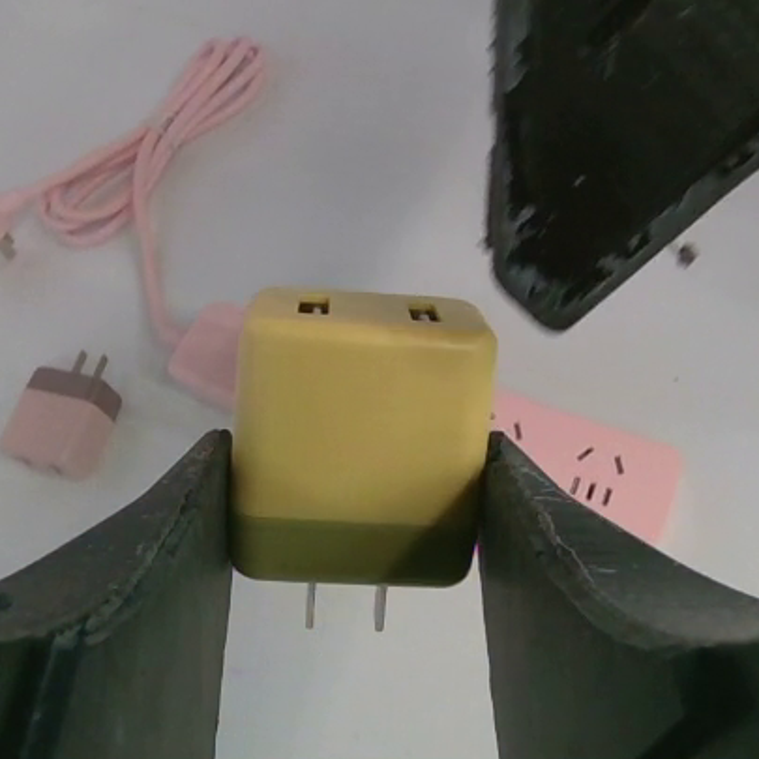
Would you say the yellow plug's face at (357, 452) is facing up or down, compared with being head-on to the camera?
Down.

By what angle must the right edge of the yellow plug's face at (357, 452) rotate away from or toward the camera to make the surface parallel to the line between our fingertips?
0°.

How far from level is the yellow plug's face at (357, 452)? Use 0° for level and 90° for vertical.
46°.

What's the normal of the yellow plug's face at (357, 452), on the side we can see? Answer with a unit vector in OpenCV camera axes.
(0.01, 0.28, -0.96)

